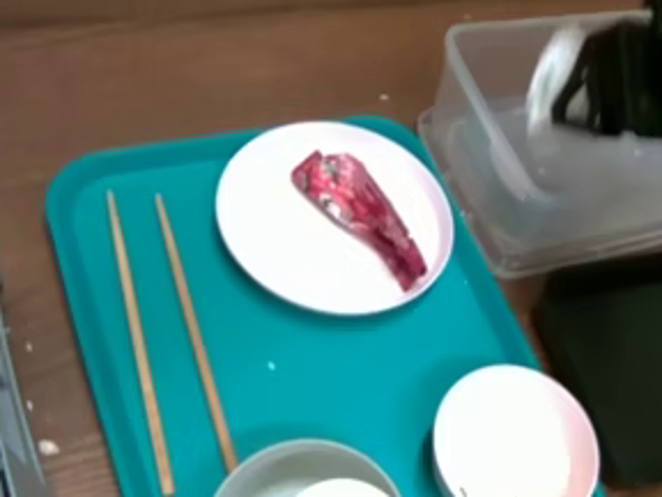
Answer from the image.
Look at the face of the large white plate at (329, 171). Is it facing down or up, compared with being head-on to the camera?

up

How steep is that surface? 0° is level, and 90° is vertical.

7°

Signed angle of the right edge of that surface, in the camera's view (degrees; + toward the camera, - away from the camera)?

-7

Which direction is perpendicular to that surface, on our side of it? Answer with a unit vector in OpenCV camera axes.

(0.10, -0.46, -0.88)

